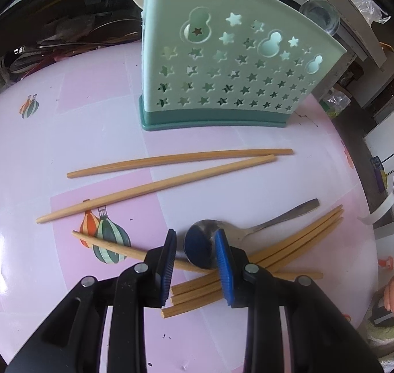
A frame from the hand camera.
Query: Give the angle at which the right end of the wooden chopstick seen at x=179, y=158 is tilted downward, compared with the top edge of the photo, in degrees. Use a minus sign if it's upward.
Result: -6
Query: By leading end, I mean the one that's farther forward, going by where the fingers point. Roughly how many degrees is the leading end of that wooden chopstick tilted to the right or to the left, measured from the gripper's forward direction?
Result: right by 74 degrees
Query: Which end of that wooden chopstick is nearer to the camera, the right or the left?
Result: left
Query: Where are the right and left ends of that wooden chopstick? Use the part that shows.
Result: x=293, y=151 and x=66, y=176
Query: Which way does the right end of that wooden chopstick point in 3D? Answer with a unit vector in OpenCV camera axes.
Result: [0.95, -0.14, 0.28]
